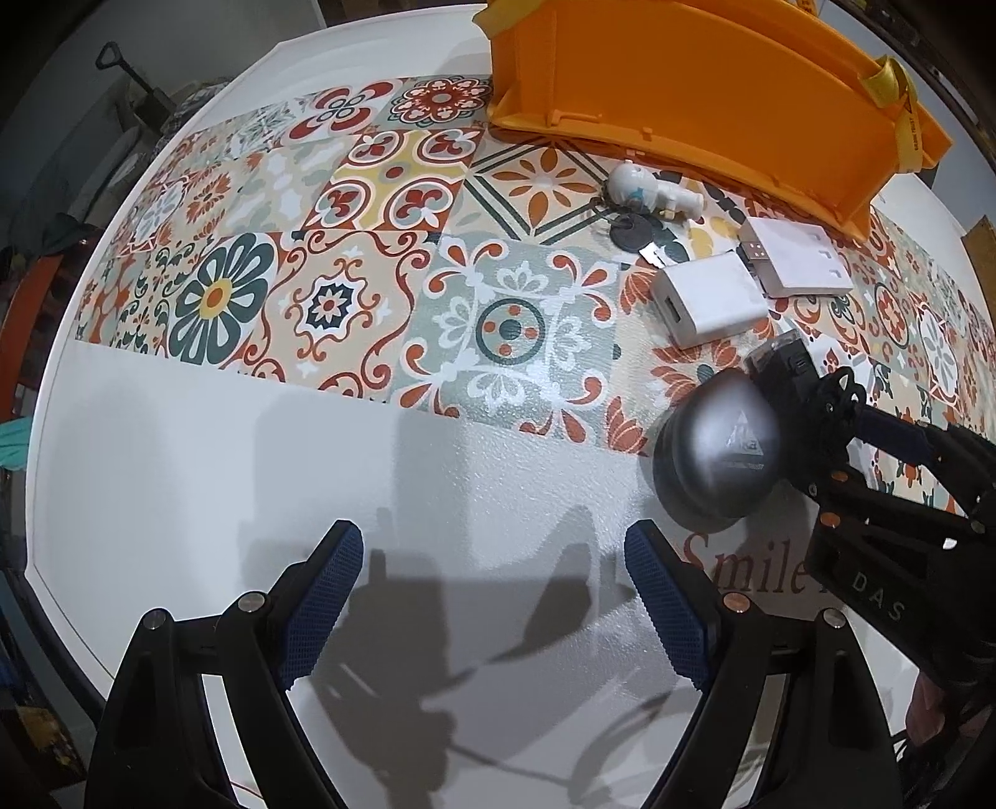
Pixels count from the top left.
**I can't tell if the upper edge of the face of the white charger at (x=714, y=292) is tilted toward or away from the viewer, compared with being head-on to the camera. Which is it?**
Away from the viewer.

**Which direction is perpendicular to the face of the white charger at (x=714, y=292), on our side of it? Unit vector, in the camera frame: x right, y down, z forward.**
x=-0.07, y=-0.23, z=-0.97

